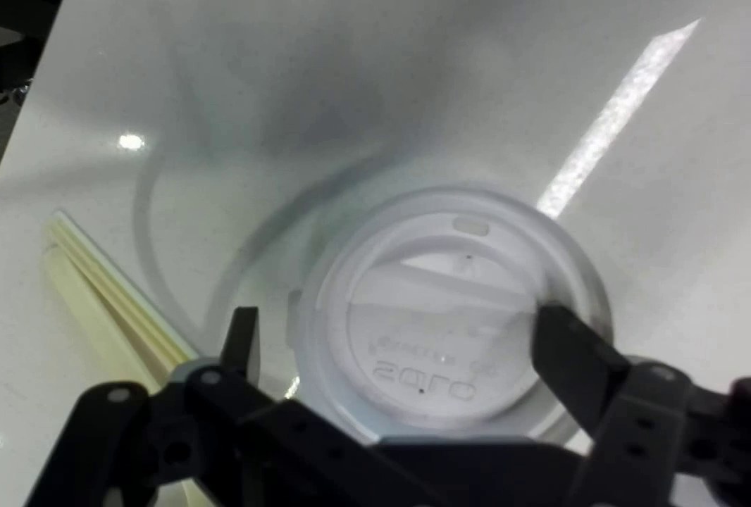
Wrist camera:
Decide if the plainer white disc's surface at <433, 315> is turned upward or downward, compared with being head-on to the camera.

Downward

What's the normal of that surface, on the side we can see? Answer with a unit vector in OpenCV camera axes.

x=-0.04, y=0.21, z=-0.98

